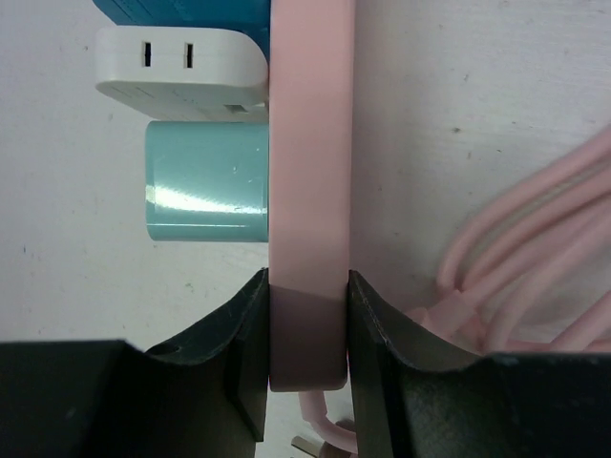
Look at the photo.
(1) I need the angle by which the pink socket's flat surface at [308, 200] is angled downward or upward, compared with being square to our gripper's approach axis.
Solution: 44 degrees up
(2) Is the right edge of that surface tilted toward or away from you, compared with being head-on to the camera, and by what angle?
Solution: 1 degree toward
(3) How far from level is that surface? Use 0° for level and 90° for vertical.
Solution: 24 degrees
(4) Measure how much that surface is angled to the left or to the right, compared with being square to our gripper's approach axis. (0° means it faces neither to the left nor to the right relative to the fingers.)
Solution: 0 degrees
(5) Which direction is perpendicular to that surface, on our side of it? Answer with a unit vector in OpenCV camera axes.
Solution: x=-0.02, y=0.09, z=-1.00
